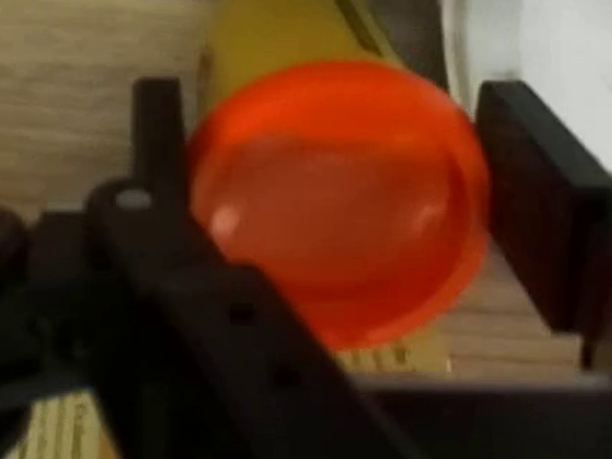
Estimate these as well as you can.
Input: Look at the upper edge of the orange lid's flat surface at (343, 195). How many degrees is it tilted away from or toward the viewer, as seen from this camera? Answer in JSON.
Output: {"direction": "toward", "degrees": 25}
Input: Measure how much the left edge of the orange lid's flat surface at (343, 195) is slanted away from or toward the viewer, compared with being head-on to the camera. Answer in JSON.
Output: {"direction": "toward", "degrees": 10}
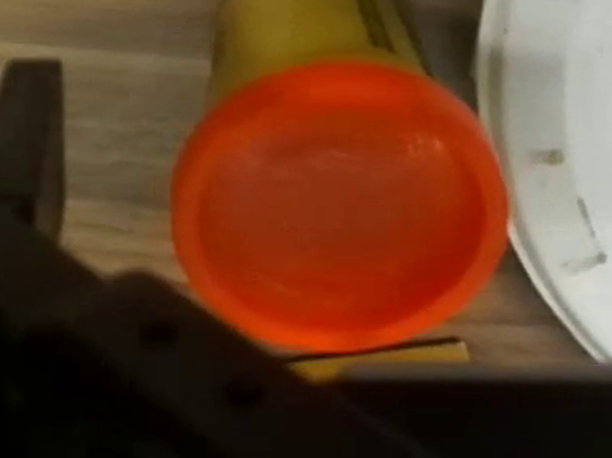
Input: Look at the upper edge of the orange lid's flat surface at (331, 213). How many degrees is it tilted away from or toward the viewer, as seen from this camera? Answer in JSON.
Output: {"direction": "toward", "degrees": 35}
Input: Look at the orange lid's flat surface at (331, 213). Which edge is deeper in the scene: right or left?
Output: right
